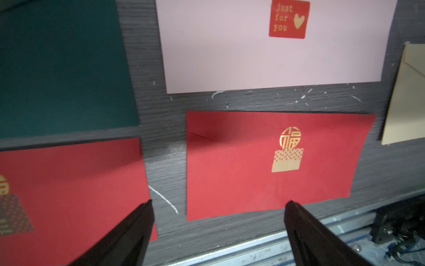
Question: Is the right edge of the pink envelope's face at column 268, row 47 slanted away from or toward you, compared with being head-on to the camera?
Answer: away

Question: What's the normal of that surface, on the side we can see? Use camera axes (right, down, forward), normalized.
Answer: (0.20, 0.33, -0.92)

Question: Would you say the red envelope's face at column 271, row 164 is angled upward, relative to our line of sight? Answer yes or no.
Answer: no

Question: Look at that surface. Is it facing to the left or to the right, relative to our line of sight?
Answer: right

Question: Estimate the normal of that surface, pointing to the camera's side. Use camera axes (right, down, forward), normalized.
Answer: (0.20, 0.33, -0.92)

